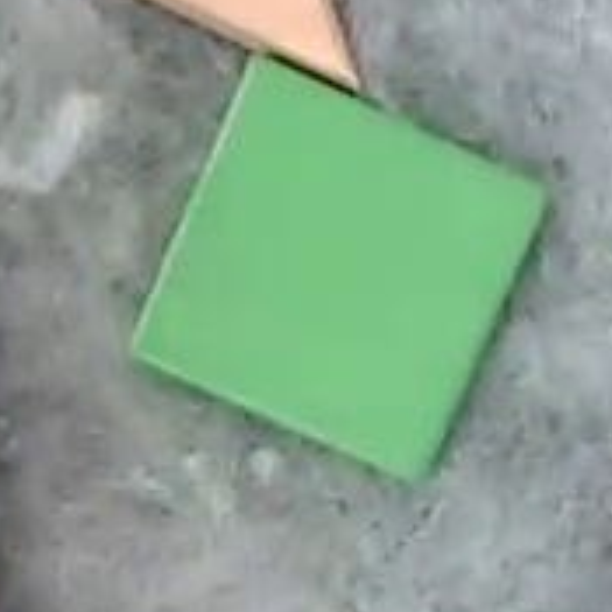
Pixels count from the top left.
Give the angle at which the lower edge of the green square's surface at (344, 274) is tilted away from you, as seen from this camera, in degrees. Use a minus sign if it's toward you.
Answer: -6
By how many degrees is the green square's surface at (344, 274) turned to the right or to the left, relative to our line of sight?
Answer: 3 degrees left
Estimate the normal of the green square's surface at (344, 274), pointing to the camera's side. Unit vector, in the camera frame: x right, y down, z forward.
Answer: x=-0.08, y=-0.08, z=-0.99
